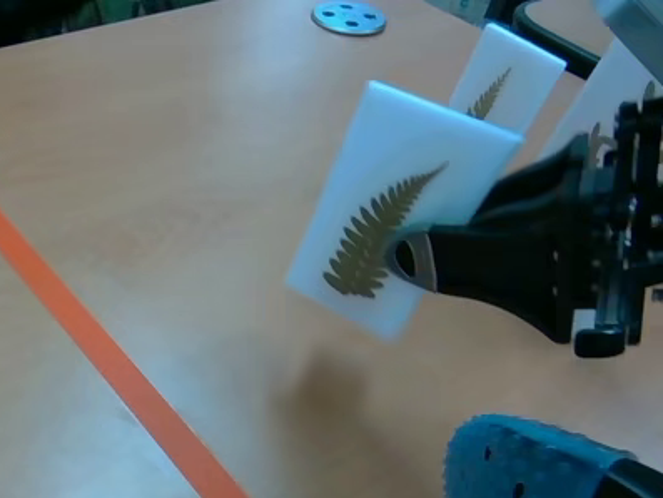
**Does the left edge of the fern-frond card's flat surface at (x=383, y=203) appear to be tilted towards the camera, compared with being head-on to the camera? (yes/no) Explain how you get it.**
Normal (right, down, forward): x=-0.26, y=0.44, z=-0.86
Result: no

